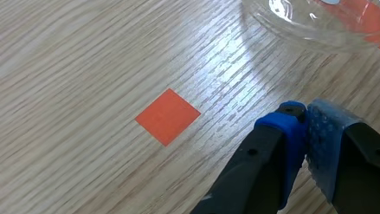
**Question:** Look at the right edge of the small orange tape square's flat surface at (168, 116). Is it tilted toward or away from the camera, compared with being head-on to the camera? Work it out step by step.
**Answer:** Normal (right, down, forward): x=-0.22, y=-0.42, z=-0.88
Result: toward

